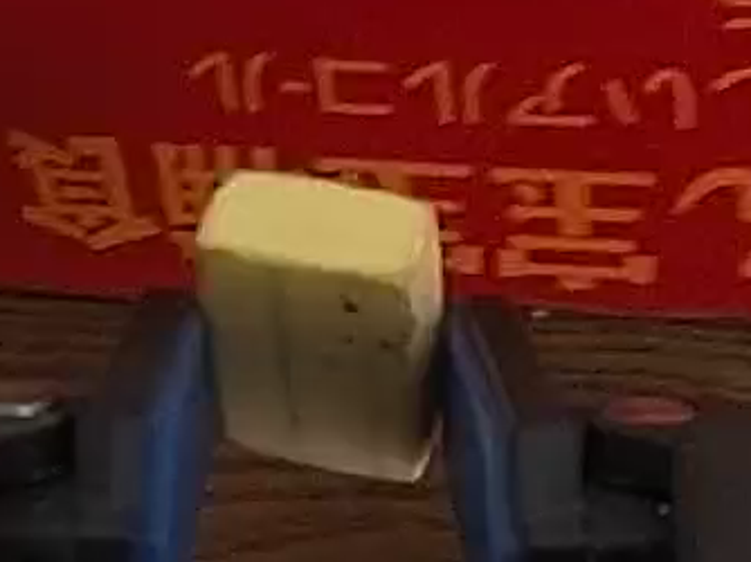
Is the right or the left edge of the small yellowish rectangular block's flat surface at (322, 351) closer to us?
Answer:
the right edge
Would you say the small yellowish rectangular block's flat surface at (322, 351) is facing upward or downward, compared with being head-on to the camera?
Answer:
downward
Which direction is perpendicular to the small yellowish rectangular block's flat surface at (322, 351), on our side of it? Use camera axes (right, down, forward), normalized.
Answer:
(-0.30, 0.55, -0.78)
